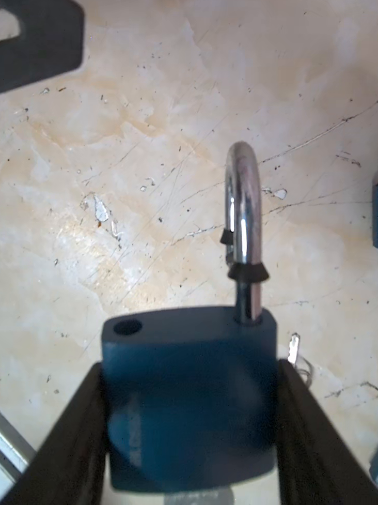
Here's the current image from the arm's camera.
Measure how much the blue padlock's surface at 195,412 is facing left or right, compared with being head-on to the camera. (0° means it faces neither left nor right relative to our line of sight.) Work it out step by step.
Normal (right, down, forward): [0.09, 0.25, -0.96]
Result: Right by 7 deg
